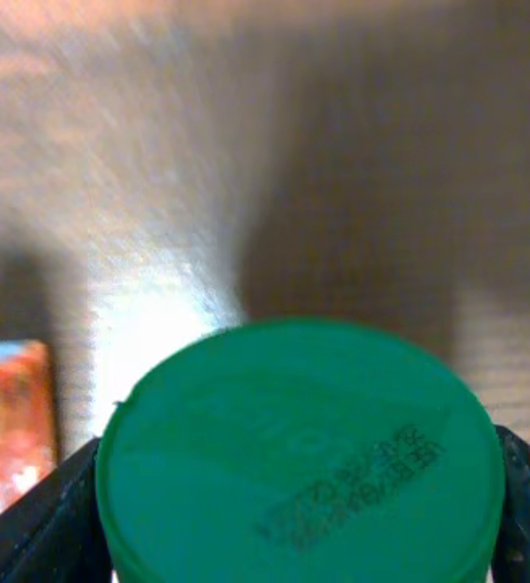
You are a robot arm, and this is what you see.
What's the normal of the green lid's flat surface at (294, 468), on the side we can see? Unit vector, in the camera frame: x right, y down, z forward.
[-0.02, -0.69, -0.72]
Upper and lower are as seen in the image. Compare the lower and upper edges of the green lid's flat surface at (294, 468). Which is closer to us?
the lower edge
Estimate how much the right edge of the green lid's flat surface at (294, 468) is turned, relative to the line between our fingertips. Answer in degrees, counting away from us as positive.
1
